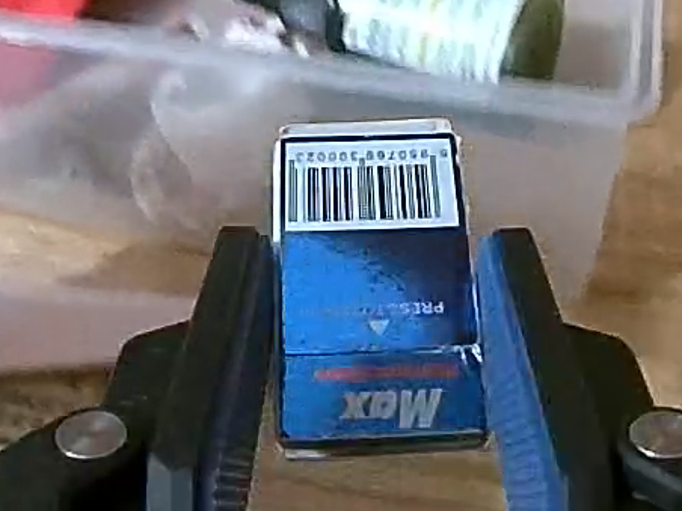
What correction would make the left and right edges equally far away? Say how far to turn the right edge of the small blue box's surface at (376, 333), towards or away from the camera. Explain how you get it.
Normal (right, down, forward): [-0.01, -0.37, -0.93]
Result: turn it towards the camera by 1°
